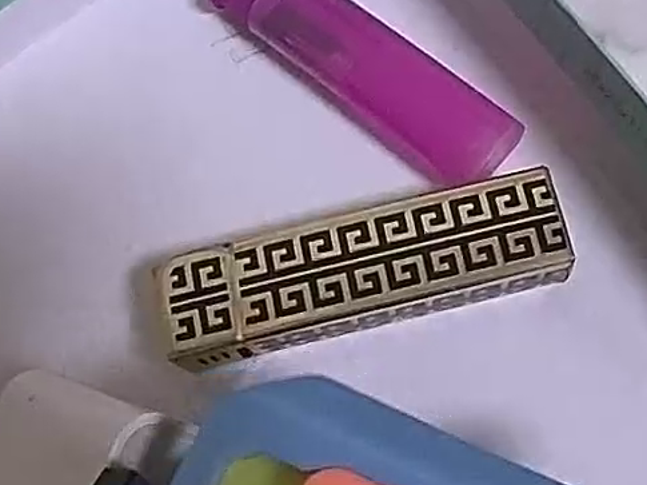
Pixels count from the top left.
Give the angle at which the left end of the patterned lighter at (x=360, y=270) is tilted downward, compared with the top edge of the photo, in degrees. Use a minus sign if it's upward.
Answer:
15
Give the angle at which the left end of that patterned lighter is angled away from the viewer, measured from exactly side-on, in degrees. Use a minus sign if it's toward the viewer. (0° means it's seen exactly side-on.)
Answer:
2
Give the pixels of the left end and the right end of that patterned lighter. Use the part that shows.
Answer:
(x=154, y=327) and (x=566, y=214)
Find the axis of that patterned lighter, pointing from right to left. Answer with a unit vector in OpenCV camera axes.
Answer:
x=-0.96, y=0.27, z=0.07
